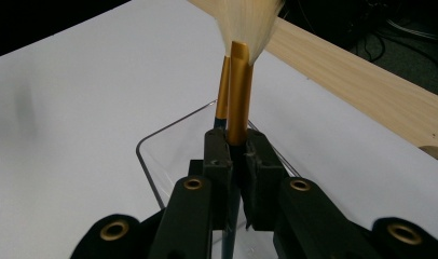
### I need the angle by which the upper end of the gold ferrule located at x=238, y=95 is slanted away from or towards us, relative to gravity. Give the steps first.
Ends: upper x=242, y=41; lower x=234, y=145
Axis, lower to upper (right, down, forward): (0.04, -0.90, -0.42)
Up: (-0.12, -0.58, -0.80)
Result: 29 degrees away from us

